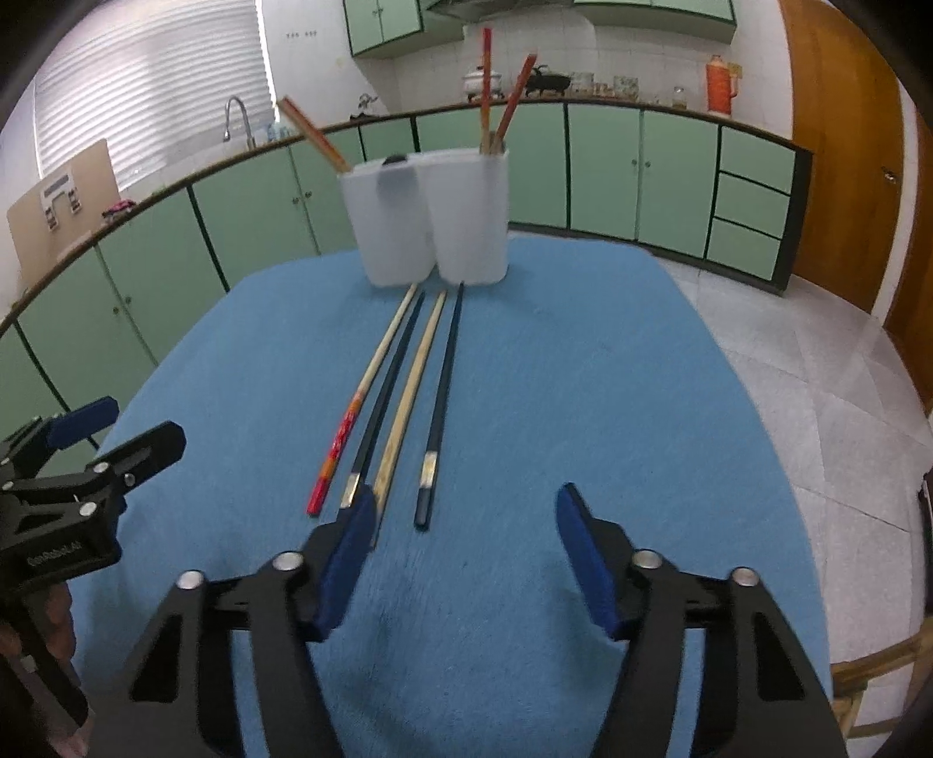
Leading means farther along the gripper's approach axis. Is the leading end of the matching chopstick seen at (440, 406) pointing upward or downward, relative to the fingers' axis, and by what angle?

upward by 29°

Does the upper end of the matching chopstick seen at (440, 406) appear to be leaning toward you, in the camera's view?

no

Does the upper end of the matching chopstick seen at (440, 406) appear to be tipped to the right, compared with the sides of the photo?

yes

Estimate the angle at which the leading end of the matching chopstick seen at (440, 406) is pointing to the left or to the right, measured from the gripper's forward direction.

to the right by 5°

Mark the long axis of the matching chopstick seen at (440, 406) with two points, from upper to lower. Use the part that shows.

(462, 283) and (420, 530)

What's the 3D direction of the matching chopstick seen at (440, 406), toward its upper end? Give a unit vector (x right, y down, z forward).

x=0.07, y=-0.65, z=0.76

